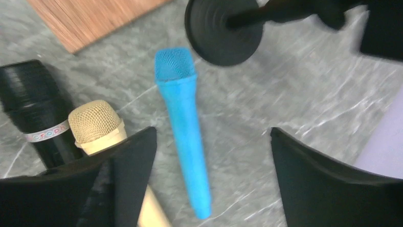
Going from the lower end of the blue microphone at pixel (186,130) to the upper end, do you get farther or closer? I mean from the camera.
Closer.
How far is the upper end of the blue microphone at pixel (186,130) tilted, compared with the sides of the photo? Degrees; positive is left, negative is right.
11
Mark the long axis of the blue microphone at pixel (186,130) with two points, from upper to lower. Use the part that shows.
(170,48) and (203,218)
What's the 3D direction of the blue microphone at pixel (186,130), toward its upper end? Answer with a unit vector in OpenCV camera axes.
[-0.14, -0.90, -0.41]
